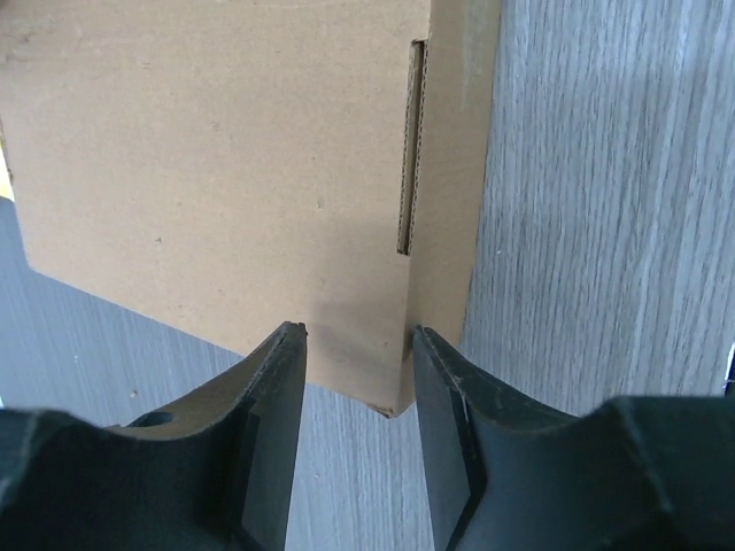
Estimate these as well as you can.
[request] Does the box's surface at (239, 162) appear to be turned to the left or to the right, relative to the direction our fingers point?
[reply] Left.
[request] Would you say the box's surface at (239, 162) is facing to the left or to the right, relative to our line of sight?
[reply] Left.
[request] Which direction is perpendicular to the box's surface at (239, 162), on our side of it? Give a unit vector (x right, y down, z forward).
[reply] [-0.51, 0.26, -0.82]
